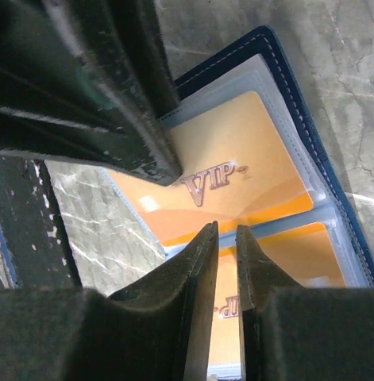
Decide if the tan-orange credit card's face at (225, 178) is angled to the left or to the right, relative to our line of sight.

to the left

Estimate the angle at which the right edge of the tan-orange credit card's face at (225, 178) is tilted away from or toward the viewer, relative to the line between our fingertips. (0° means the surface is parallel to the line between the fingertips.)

toward the viewer by 17°

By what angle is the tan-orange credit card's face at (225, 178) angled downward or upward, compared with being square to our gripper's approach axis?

upward by 27°

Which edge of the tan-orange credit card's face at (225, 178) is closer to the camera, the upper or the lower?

the upper edge

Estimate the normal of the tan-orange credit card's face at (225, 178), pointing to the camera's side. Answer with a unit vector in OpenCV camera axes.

[-0.43, 0.38, -0.82]

